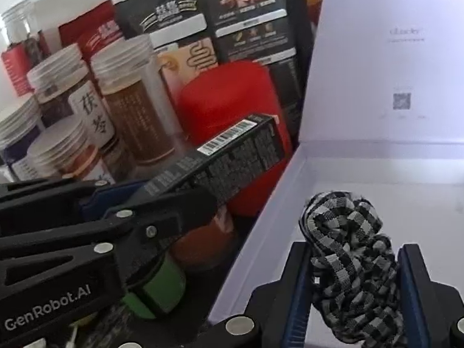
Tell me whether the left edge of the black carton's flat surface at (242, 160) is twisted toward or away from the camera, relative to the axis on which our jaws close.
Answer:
toward the camera
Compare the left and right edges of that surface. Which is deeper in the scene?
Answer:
the right edge
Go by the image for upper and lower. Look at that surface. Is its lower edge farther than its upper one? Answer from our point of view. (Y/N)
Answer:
Y
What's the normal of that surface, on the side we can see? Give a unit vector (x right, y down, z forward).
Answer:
x=0.58, y=0.31, z=-0.76
